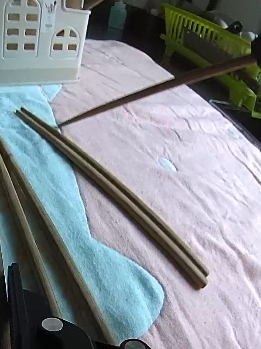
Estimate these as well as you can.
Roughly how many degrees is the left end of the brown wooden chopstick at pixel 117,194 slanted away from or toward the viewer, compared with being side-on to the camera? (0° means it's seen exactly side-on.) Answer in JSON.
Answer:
{"direction": "away", "degrees": 20}
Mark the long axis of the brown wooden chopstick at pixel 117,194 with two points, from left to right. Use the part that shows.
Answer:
18,112 and 205,286
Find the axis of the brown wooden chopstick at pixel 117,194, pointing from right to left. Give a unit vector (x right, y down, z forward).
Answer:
[-0.74, -0.61, 0.28]
